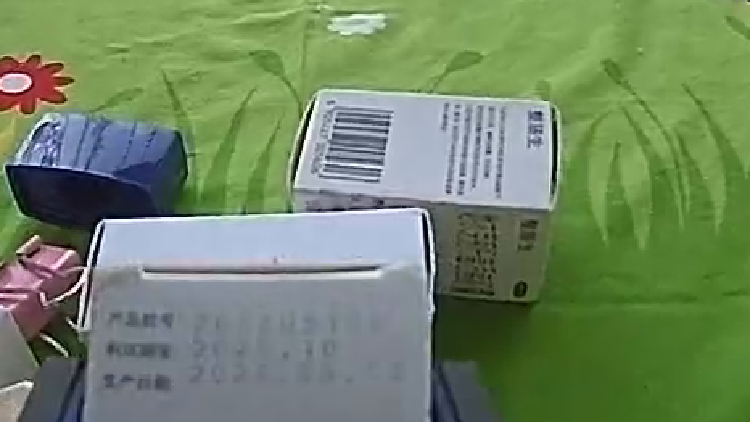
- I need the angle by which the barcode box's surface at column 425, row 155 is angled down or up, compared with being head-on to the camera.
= 44° up.
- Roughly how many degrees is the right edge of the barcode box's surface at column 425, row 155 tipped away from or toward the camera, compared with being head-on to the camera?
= 0°.
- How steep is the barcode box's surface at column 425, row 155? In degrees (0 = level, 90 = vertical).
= 1°.
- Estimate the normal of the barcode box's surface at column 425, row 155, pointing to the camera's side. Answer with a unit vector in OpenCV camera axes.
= [-0.03, -0.65, -0.76]
